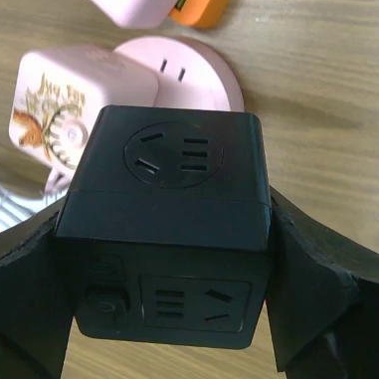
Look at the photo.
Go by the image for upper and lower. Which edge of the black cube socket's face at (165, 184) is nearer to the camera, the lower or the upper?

The lower edge

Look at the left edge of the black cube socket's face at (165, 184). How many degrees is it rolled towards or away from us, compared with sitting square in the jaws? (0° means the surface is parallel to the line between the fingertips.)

1° towards us

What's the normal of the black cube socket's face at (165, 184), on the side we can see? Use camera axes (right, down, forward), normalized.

x=0.01, y=-0.65, z=-0.76

